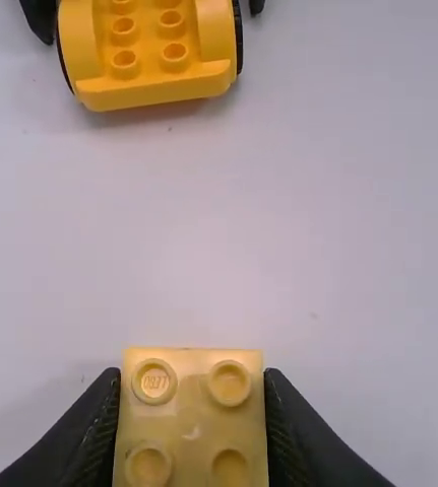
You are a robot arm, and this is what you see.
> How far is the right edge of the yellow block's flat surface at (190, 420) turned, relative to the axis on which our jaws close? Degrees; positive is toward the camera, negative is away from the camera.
4
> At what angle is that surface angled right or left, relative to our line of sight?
4° left.
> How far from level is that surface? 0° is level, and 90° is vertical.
2°.
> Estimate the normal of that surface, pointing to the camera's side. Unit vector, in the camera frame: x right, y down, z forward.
[0.00, -0.39, -0.92]
